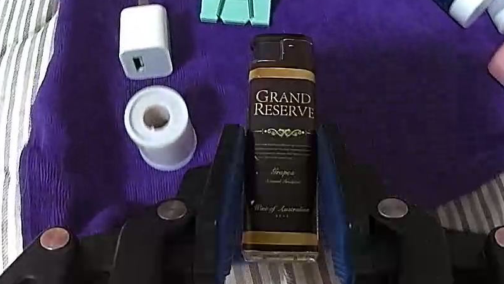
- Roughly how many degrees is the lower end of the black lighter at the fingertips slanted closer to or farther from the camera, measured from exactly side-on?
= Closer by 16°
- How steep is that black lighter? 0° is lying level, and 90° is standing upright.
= 5°
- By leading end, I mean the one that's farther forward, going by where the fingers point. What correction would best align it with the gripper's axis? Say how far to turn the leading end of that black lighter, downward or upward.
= Turn it down by 44°
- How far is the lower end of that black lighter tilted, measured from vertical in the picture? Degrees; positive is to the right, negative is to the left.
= -1
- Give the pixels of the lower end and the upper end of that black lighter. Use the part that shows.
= 278,261 and 282,34
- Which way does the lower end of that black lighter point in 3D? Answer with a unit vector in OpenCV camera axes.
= x=-0.04, y=0.96, z=-0.27
